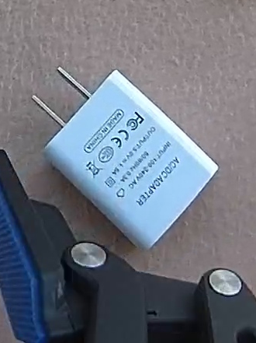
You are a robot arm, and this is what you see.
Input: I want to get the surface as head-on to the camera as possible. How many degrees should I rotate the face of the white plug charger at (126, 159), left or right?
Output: turn it 4° left
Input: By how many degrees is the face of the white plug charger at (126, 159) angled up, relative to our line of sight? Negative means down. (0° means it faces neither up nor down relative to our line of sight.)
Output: 5
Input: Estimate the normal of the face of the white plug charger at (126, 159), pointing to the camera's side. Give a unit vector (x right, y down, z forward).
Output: [0.08, -0.06, -0.99]
